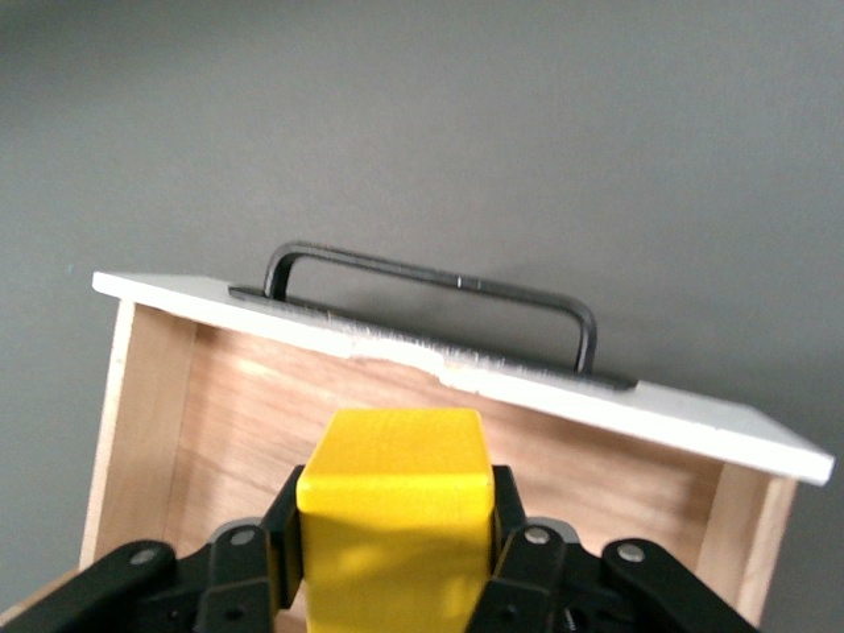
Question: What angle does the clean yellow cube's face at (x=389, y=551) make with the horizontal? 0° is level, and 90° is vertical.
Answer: 17 degrees.

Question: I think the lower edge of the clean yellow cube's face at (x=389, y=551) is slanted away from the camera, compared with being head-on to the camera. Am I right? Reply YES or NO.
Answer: YES

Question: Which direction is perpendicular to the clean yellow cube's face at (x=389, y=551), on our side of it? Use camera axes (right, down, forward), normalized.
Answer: (0.03, 0.19, -0.98)

